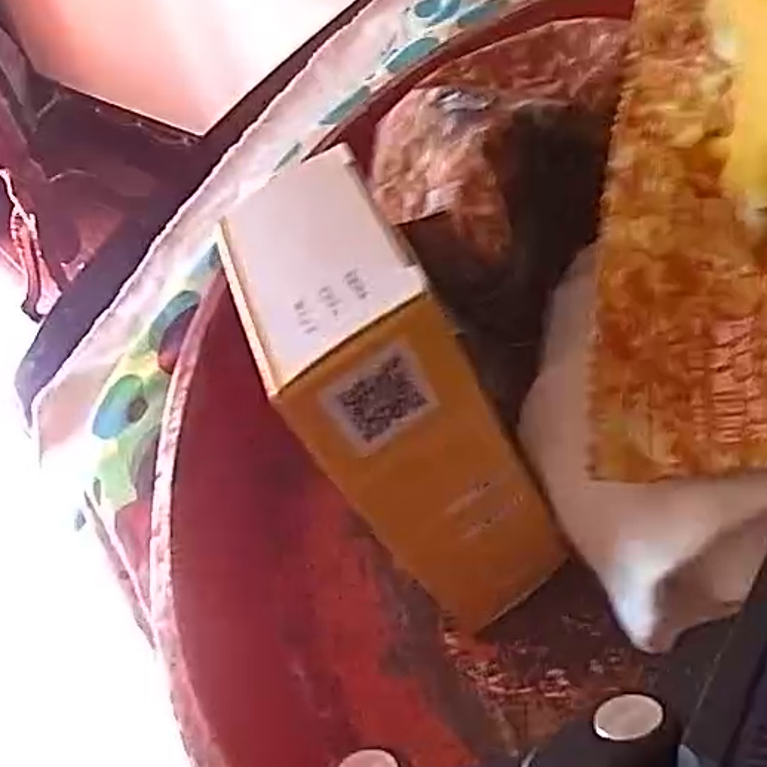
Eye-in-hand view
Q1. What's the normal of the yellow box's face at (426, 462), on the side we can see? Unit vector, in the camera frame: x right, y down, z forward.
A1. (0.35, 0.60, -0.72)

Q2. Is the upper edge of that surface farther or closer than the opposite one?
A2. Closer

